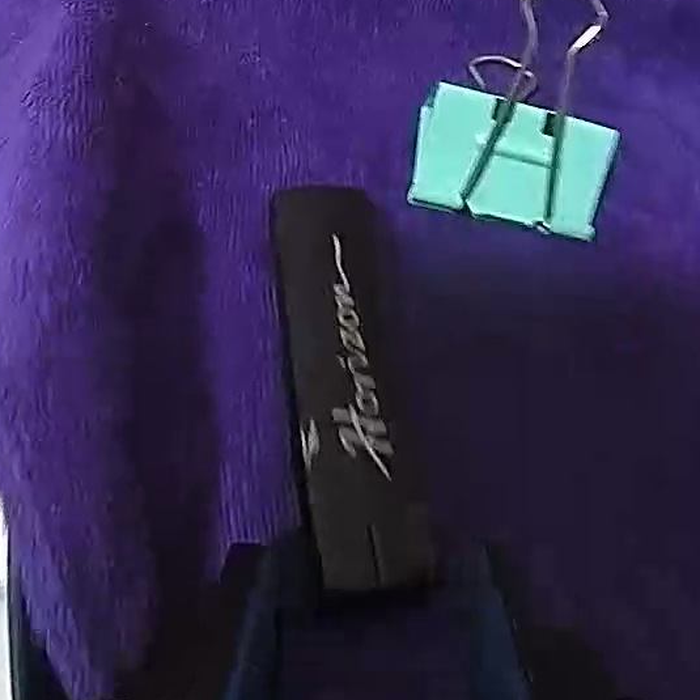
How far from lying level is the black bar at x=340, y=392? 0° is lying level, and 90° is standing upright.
0°
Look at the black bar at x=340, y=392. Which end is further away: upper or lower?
upper
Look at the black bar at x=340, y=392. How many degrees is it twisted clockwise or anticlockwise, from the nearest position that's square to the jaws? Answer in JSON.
{"direction": "anticlockwise", "degrees": 11}
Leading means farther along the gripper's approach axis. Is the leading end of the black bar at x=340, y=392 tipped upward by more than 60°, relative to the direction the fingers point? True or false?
false
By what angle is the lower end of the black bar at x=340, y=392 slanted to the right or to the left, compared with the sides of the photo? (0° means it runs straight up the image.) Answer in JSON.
{"direction": "right", "degrees": 8}
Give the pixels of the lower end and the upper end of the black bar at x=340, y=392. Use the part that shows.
x=370, y=598 and x=311, y=186
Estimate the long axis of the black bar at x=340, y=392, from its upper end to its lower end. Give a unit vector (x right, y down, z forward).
(0.14, 0.89, -0.44)
